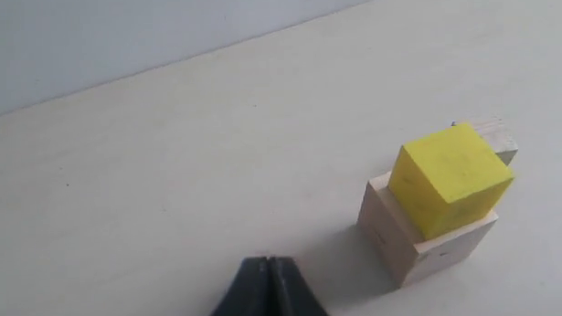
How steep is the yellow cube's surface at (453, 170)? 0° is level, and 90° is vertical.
1 degree

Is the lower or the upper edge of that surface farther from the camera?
the upper edge

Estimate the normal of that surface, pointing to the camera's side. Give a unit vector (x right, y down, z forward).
(0.00, -0.60, -0.80)

